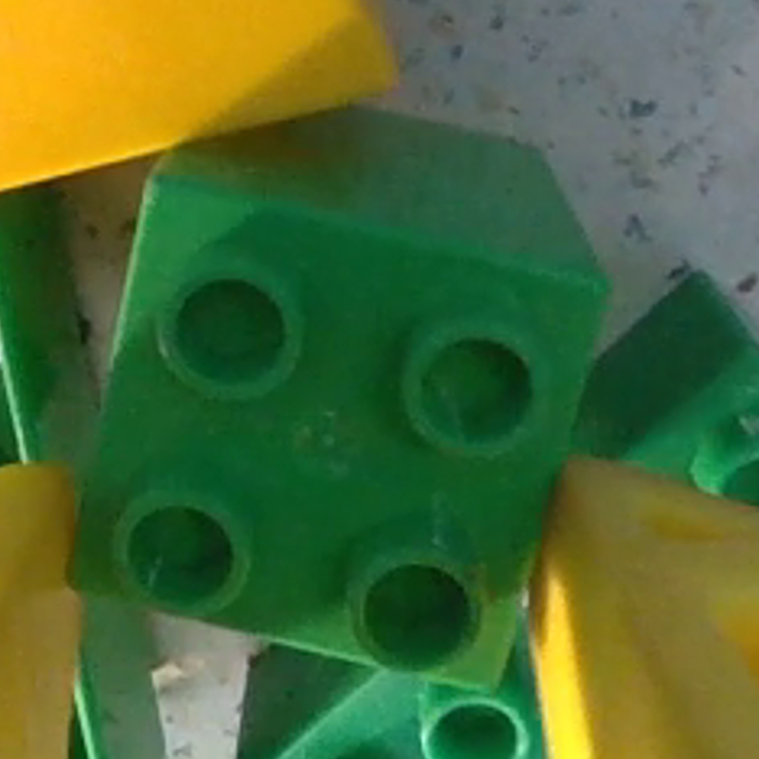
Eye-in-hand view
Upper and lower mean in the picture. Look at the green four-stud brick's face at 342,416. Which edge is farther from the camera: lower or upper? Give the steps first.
Normal (right, down, forward): (0.00, 0.37, -0.93)
Result: Lower

